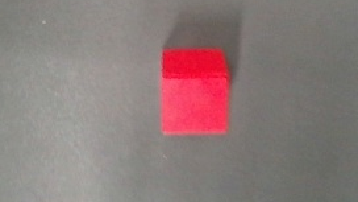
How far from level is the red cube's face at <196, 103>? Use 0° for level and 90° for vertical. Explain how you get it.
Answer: Normal (right, down, forward): x=0.01, y=0.43, z=-0.90
Up: x=0.05, y=0.38, z=-0.92
Result: 4 degrees
